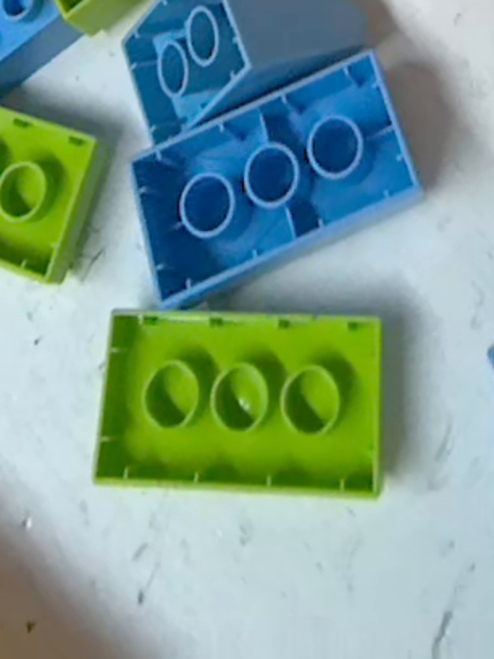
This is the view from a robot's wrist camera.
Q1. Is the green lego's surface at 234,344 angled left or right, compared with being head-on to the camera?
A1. left

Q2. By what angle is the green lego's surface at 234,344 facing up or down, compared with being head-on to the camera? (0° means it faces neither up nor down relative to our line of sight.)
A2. 1° up

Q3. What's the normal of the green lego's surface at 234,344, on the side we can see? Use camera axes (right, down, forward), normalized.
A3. x=-0.23, y=-0.03, z=-0.97

